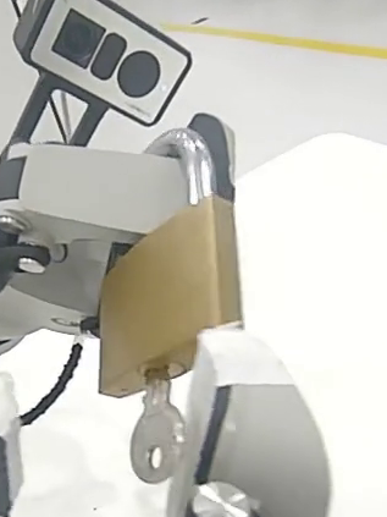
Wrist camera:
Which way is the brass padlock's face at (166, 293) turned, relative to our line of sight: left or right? Left.
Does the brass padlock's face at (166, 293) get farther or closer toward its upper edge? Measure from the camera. Farther.
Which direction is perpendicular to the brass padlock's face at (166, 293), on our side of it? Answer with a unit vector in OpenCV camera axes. (-0.74, -0.28, -0.61)
